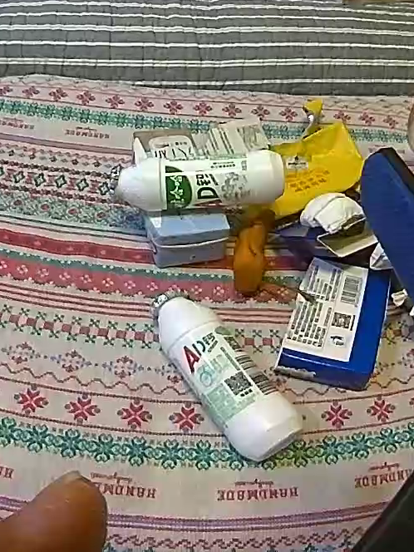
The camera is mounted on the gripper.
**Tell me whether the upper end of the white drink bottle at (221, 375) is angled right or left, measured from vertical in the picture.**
left

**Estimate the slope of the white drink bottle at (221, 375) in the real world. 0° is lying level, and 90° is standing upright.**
3°

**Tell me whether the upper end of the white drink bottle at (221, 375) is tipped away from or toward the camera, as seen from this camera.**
away

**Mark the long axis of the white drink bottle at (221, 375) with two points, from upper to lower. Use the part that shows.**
(162, 297) and (282, 449)

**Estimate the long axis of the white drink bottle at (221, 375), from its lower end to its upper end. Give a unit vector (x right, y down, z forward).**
x=-0.54, y=-0.67, z=0.51

